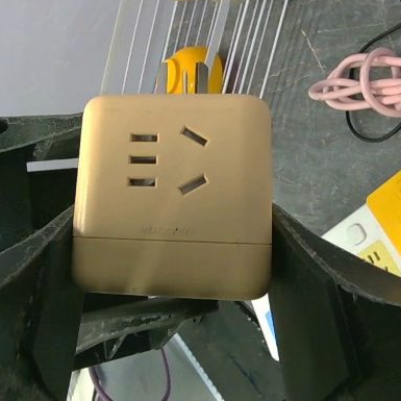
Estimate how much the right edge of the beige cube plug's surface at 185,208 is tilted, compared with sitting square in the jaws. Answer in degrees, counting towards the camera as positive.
3

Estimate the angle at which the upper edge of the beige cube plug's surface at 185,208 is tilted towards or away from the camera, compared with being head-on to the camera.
2° away

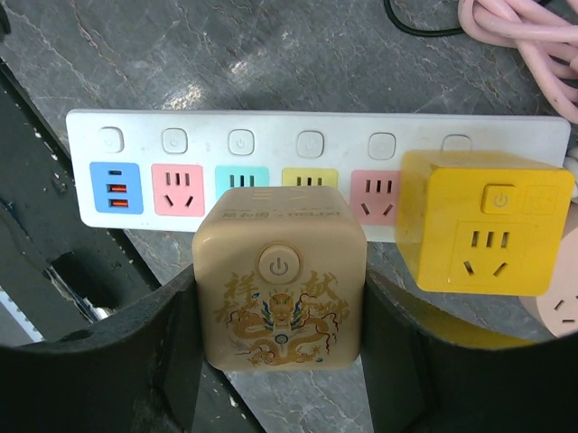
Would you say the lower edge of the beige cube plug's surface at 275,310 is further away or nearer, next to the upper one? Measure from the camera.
further away

